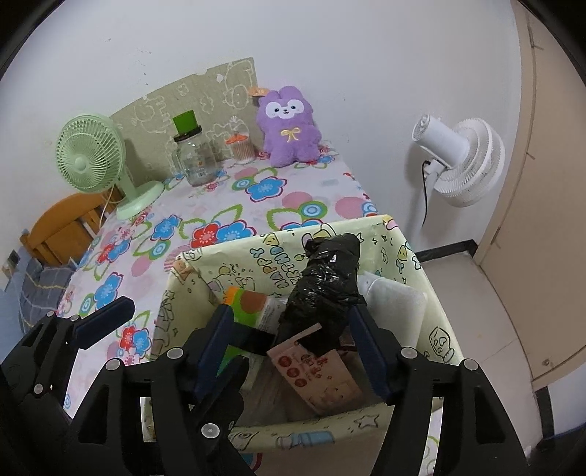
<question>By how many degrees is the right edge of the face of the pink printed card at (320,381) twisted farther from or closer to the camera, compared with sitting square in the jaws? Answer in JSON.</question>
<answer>{"direction": "farther", "degrees": 1}</answer>
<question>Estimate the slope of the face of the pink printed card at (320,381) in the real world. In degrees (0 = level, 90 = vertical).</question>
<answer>51 degrees</answer>
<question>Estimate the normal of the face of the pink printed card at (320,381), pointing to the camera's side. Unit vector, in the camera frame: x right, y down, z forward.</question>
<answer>(0.03, 0.05, -1.00)</answer>
